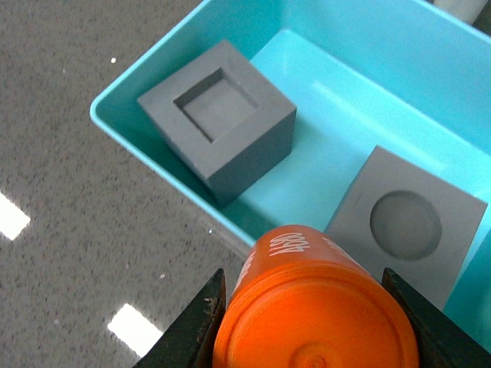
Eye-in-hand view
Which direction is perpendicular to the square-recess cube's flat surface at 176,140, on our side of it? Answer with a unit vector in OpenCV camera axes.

(-0.07, -0.36, -0.93)

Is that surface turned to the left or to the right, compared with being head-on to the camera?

Left.

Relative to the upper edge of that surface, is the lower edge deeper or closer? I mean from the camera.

Closer.

